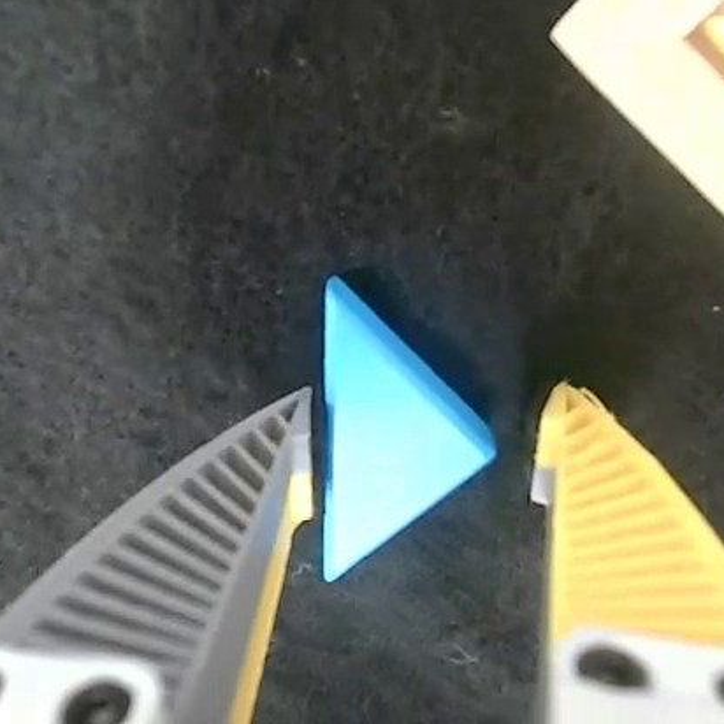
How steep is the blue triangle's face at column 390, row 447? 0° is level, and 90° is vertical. 3 deg
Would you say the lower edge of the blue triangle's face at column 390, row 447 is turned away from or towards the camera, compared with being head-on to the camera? Away
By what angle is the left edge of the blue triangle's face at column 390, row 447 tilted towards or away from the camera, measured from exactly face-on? 4 deg away
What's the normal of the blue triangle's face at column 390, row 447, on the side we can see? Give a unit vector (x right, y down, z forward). (-0.09, 0.43, -0.90)
